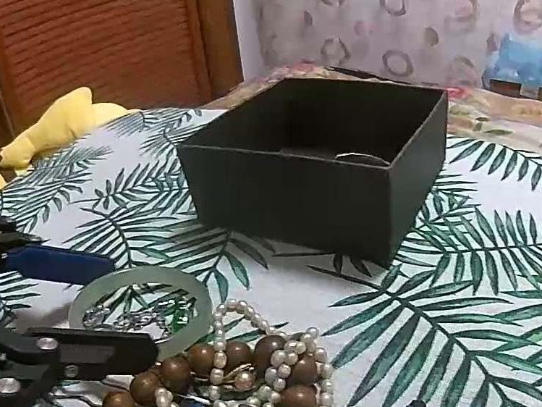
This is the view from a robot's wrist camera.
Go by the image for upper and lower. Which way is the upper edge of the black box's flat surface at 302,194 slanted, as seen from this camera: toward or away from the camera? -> Toward
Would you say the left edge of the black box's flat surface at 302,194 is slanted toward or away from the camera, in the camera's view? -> Away
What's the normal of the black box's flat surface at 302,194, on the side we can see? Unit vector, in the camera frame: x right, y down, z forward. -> x=-0.51, y=0.53, z=-0.68
